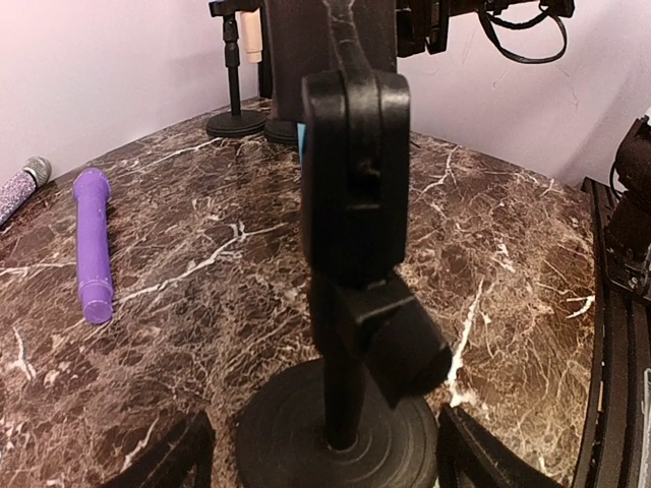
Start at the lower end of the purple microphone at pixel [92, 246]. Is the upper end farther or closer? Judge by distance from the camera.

farther

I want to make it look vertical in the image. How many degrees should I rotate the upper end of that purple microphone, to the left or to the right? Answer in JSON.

{"turn": "right", "degrees": 2}

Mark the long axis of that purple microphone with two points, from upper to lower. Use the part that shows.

[92, 168] and [99, 323]

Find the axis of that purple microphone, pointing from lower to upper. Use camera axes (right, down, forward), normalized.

x=-0.52, y=-0.59, z=0.62

